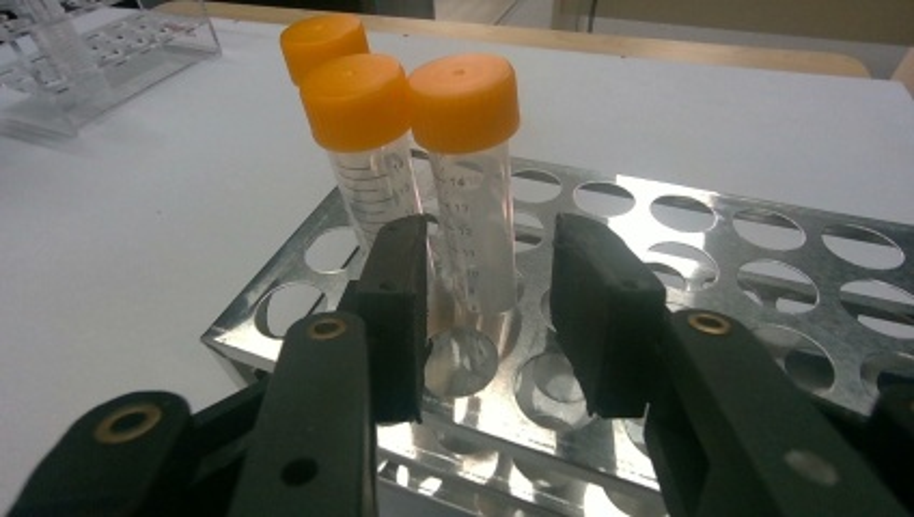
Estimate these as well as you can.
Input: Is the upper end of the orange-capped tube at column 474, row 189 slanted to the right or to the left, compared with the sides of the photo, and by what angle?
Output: 5° to the left
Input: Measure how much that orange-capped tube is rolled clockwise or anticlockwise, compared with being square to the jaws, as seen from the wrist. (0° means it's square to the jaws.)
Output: 7° anticlockwise
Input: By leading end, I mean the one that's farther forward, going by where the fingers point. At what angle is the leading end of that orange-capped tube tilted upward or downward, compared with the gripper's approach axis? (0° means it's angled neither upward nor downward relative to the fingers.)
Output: 63° downward
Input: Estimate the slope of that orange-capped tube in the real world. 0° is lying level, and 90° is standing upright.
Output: 87°
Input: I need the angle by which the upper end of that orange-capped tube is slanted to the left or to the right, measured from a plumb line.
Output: 3° to the left
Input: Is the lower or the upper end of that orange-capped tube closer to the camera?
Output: The upper end
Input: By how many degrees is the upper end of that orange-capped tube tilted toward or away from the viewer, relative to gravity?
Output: 0°
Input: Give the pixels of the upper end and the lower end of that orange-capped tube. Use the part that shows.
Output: column 463, row 54 and column 485, row 314
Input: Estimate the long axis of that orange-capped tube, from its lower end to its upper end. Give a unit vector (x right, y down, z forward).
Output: x=-0.10, y=-0.70, z=-0.71
